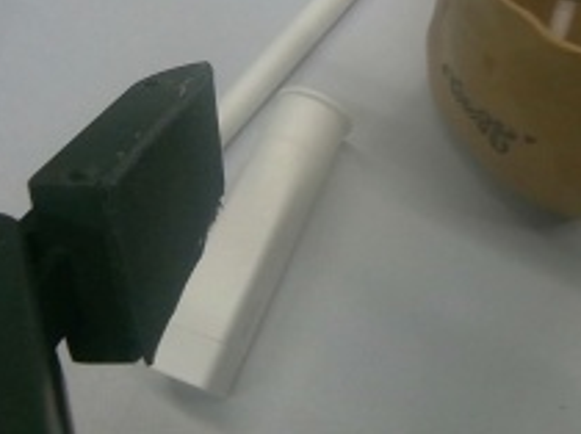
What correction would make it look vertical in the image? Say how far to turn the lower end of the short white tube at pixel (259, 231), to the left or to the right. turn it to the right by 26°
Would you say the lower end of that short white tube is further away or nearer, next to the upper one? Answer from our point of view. nearer
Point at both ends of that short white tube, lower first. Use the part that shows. (185, 383) and (323, 97)
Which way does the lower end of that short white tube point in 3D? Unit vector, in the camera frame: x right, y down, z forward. (-0.40, 0.88, -0.24)
